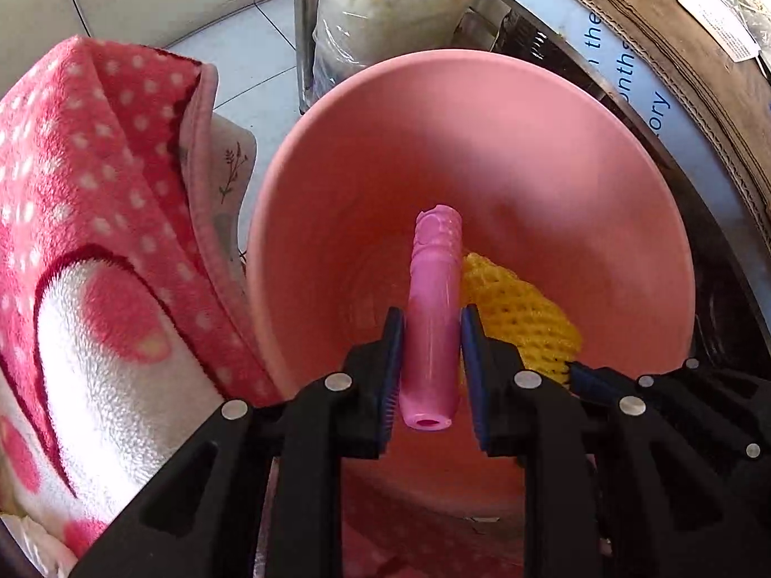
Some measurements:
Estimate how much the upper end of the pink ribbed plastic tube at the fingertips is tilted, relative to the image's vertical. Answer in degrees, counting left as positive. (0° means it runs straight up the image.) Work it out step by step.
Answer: Ends: upper (441, 204); lower (424, 430)
Result: -4
